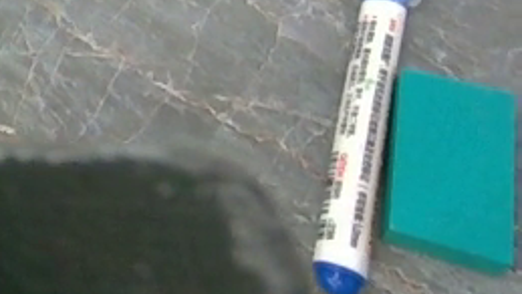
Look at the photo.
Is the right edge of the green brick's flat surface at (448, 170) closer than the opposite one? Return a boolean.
False
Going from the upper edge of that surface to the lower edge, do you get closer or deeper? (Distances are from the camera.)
Closer
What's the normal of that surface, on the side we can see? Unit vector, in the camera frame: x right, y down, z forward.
(0.11, -0.34, -0.93)
